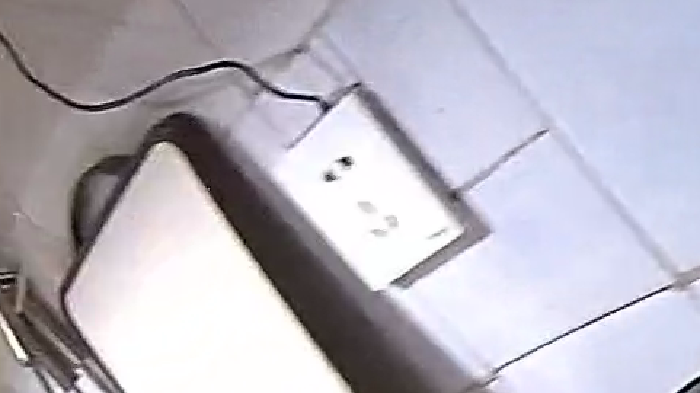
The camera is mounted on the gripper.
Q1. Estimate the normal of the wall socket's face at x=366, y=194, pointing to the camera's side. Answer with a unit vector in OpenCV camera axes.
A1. x=-0.57, y=0.57, z=-0.60

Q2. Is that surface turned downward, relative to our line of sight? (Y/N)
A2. Y

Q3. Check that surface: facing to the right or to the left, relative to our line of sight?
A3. left

